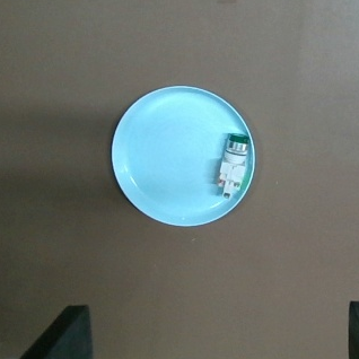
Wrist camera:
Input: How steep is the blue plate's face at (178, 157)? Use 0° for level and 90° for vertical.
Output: 1°.
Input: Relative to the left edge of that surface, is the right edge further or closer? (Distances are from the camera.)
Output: Closer.
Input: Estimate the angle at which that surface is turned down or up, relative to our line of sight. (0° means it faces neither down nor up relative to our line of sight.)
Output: 13° down.
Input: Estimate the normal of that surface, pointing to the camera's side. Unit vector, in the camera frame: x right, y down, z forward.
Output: x=-0.16, y=0.26, z=-0.95
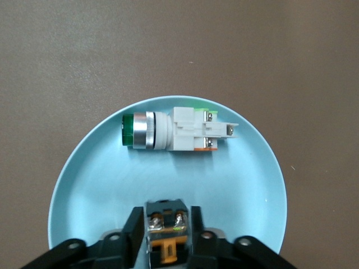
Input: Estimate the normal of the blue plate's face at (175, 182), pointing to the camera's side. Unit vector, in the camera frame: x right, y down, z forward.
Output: x=0.21, y=-0.05, z=-0.98
